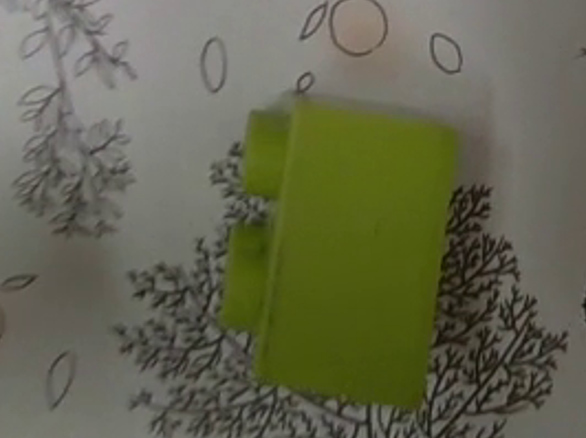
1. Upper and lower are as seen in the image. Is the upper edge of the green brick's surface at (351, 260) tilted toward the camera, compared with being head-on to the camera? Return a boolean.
True
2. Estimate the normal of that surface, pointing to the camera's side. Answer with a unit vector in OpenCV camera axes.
x=0.02, y=0.18, z=-0.98
